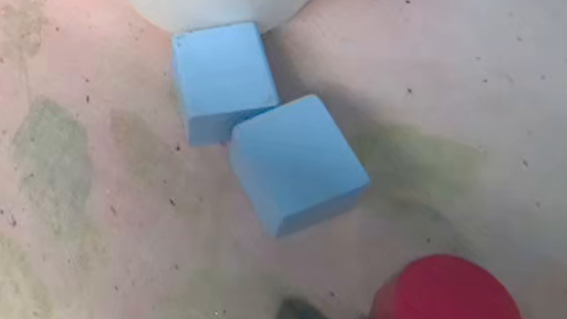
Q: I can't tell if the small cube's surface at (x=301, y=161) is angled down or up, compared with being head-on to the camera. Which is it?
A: Up
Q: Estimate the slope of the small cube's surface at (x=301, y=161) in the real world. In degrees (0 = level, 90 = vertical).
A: 2 deg
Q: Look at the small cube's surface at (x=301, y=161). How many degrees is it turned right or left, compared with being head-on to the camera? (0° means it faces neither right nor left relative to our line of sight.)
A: Right by 8 deg
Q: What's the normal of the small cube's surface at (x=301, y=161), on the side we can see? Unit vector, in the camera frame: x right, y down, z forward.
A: (0.12, -0.27, -0.95)
